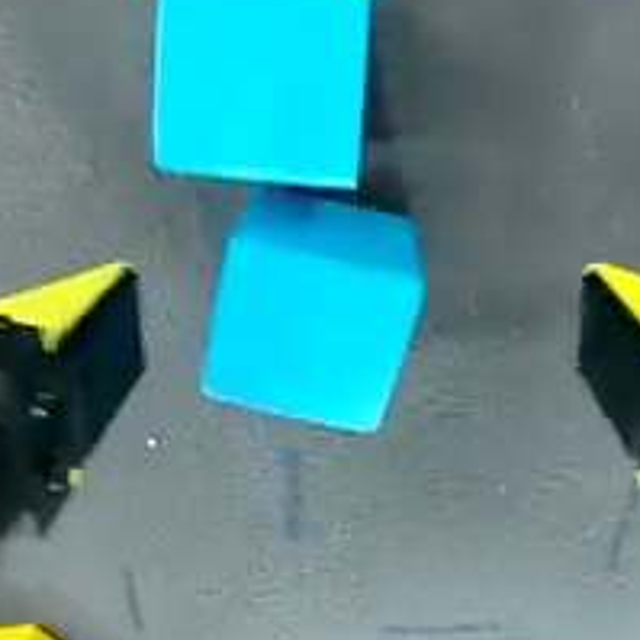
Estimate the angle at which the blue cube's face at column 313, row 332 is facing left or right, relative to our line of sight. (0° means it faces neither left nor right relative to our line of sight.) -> 6 deg left.
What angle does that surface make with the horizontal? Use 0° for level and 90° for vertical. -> 0 deg.
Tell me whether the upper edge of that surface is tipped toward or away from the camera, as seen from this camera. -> Toward.
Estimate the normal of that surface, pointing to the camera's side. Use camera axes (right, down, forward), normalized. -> [-0.08, 0.46, -0.88]
